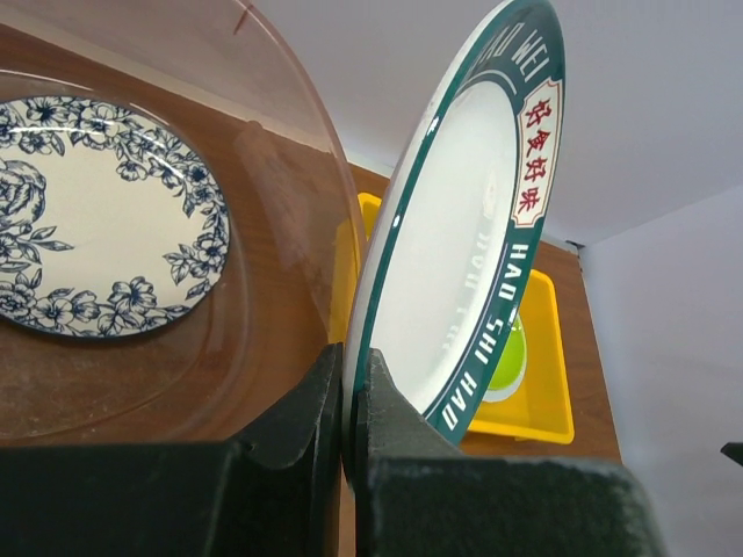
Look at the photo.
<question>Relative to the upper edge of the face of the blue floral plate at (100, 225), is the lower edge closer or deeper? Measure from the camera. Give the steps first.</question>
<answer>Normal (right, down, forward): x=0.57, y=-0.32, z=-0.76
Result: closer</answer>
